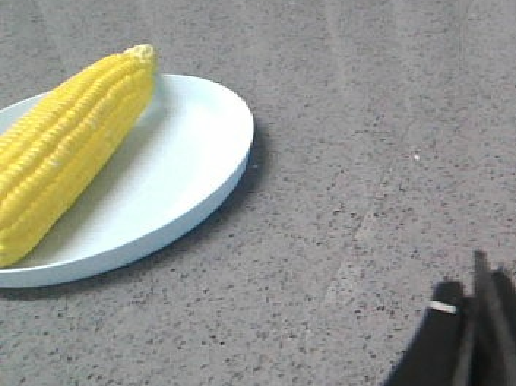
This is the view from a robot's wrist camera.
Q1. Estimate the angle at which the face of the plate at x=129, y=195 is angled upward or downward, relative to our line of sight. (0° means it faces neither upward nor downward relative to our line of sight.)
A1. Upward by 55 degrees.

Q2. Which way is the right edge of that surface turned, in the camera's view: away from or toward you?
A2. Toward me.

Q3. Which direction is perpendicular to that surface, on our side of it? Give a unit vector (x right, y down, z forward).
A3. (-0.21, -0.78, -0.59)

